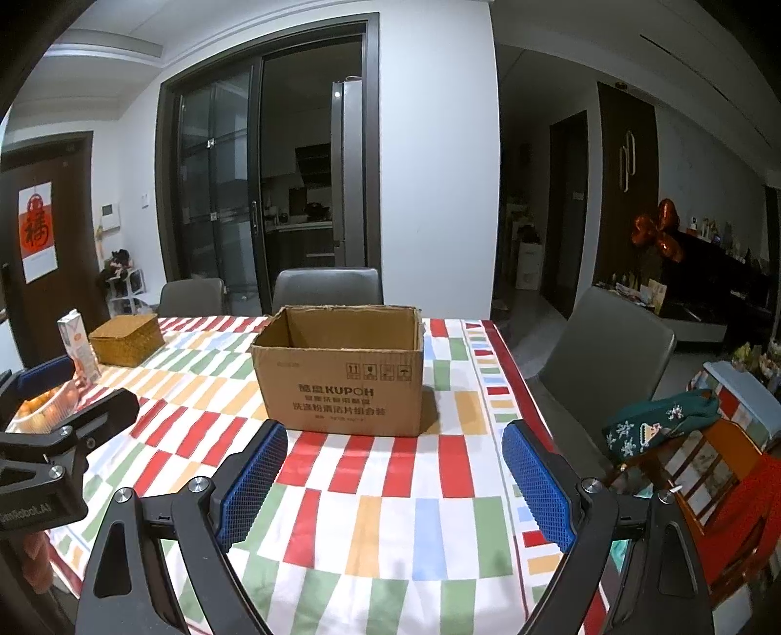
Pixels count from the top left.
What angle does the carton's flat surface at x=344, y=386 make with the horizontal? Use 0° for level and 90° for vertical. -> 89°
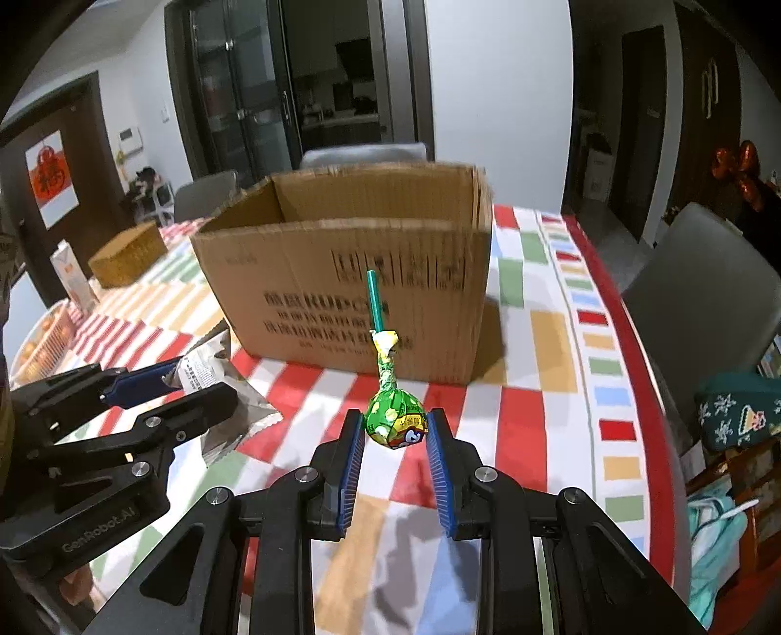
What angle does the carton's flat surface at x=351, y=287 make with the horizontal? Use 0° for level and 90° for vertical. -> 88°
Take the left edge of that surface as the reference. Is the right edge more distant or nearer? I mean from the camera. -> nearer
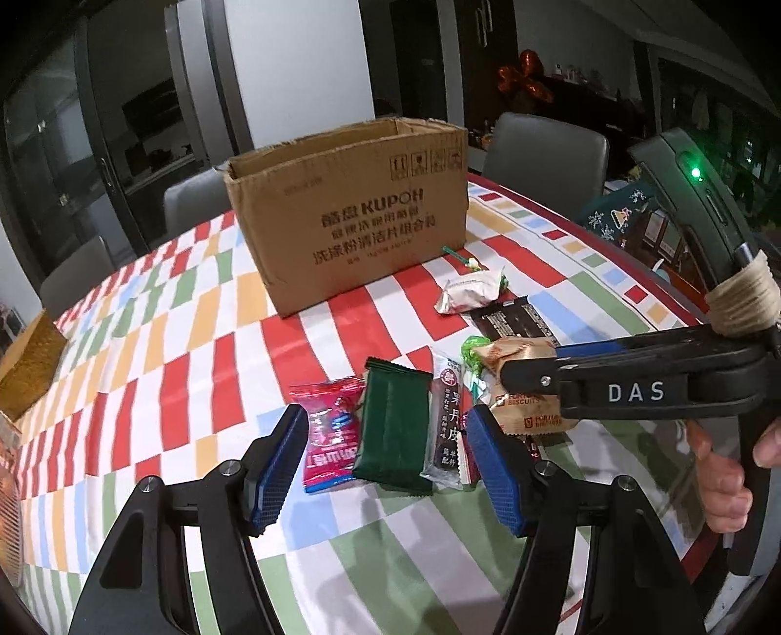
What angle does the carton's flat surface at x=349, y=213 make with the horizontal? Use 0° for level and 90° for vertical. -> 88°
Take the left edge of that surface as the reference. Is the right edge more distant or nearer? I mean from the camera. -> more distant
